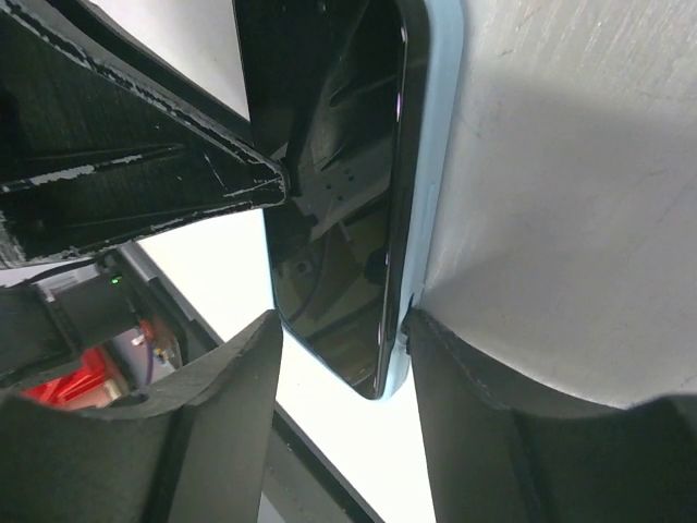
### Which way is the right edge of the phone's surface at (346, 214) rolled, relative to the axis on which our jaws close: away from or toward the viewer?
toward

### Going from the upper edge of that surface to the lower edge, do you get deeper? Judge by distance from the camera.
yes

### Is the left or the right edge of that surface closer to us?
right

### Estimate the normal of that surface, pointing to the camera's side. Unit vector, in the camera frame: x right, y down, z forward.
x=-0.67, y=0.43, z=-0.60

